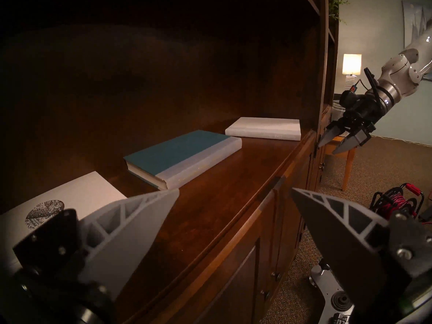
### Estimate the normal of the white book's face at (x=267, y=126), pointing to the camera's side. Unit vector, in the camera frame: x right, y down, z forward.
x=-0.08, y=-0.88, z=-0.47

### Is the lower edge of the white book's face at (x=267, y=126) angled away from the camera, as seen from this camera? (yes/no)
no

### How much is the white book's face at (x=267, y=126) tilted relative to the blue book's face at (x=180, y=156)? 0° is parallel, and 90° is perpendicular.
1 degree

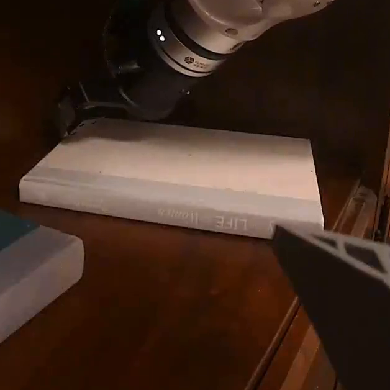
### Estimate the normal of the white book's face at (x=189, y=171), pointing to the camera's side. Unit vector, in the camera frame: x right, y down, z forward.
x=0.08, y=-0.90, z=-0.42

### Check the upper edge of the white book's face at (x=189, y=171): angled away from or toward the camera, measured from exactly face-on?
away

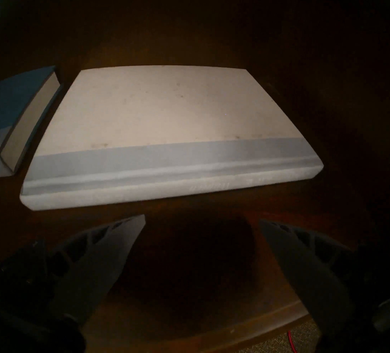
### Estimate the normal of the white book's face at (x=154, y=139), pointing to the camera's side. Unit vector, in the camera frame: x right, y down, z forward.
x=0.09, y=-0.58, z=-0.81

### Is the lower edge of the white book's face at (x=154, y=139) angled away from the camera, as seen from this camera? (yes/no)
no

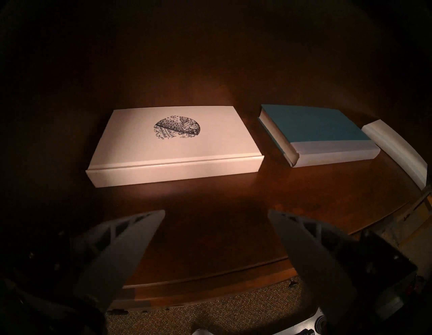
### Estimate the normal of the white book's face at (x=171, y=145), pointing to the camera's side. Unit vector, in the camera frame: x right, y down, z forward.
x=0.11, y=-0.68, z=-0.73

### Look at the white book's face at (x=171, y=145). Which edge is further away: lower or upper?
the upper edge

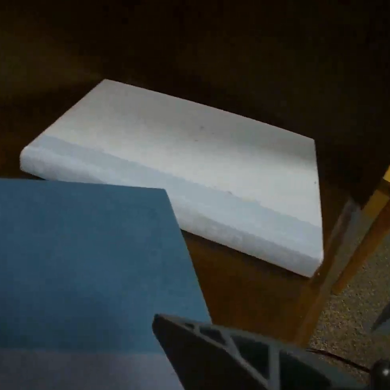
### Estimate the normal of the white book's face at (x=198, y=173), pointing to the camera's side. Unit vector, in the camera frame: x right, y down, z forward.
x=0.29, y=-0.77, z=-0.57

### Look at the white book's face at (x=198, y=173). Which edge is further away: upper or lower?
the upper edge

